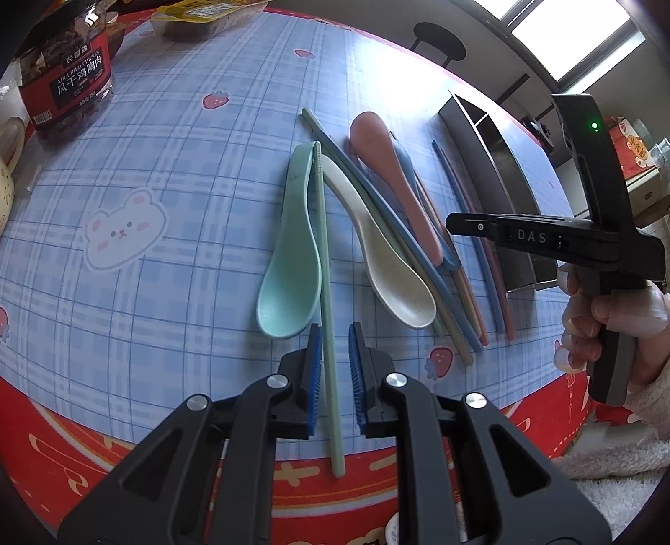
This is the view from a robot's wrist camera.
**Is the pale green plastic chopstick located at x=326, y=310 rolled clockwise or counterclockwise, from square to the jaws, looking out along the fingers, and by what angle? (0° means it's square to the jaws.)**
4° counterclockwise.

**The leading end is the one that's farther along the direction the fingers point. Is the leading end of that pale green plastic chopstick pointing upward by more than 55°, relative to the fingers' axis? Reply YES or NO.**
YES

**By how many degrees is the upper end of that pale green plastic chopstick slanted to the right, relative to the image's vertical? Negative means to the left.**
-4

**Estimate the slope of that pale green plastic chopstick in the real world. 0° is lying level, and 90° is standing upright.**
6°.

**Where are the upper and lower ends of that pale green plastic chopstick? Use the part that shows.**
x=317, y=141 and x=338, y=477

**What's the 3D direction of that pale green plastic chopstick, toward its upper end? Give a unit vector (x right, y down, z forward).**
x=-0.06, y=-0.98, z=0.18

